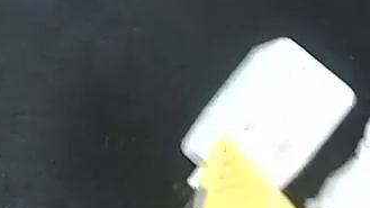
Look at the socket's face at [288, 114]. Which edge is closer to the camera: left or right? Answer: Left.
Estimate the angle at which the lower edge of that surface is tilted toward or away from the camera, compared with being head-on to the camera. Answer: 6 deg toward.
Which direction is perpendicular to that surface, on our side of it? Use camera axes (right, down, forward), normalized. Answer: x=0.30, y=-0.11, z=-0.95
